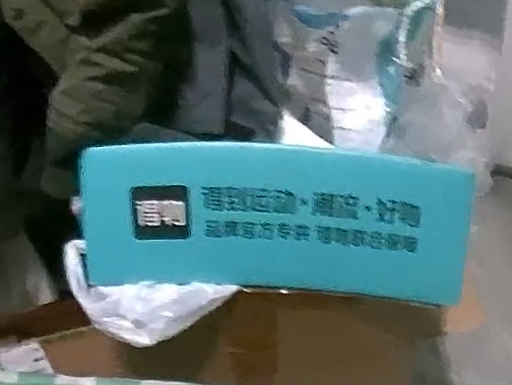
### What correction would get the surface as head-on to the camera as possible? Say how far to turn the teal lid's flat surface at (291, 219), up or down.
Turn it up by 11 deg

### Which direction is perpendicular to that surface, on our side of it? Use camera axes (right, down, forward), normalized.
(-0.04, 0.15, -0.99)

